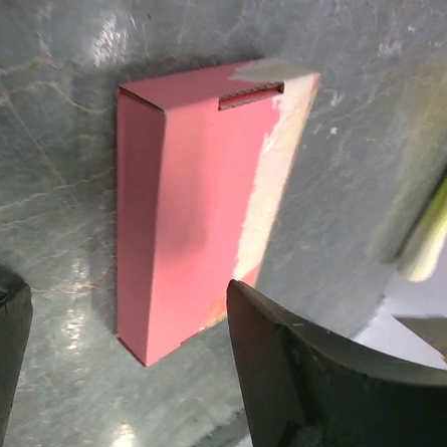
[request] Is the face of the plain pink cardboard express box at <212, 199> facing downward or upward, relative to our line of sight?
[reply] Down.
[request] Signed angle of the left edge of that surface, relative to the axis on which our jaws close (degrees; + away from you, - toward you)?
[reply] -36
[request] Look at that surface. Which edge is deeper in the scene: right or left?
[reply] Right.
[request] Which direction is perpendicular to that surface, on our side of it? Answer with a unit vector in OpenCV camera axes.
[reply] (0.73, 0.48, -0.49)
